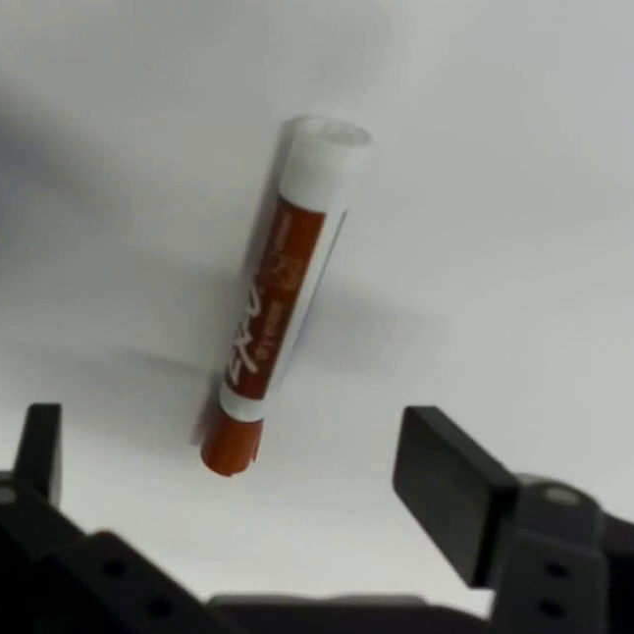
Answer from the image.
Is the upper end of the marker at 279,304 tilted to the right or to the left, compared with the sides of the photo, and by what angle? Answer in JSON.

{"direction": "right", "degrees": 18}

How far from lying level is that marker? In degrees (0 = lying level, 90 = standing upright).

3 degrees

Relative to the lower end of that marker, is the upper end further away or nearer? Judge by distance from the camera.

Nearer

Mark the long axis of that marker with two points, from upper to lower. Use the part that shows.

340,120 and 222,475

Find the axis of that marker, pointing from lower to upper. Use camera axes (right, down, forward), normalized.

[0.29, -0.82, -0.50]

